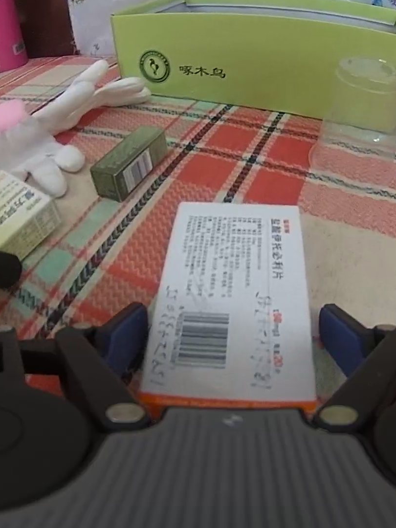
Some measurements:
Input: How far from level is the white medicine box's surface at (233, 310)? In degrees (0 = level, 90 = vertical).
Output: 2°
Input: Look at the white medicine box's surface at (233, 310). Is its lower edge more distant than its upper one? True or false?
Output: false
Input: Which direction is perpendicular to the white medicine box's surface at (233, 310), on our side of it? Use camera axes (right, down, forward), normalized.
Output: x=-0.11, y=-0.62, z=-0.78
